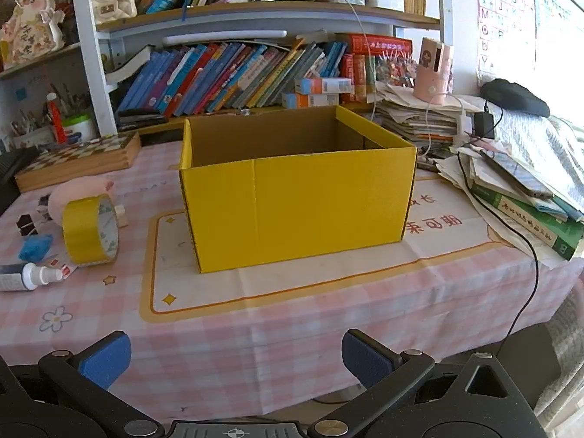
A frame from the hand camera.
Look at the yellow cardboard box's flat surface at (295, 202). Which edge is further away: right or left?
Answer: The right edge
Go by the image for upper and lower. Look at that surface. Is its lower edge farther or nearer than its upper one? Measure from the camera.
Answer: Farther
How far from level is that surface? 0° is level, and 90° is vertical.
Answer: 90°
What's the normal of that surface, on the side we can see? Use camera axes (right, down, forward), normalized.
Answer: (0.26, 0.50, -0.82)
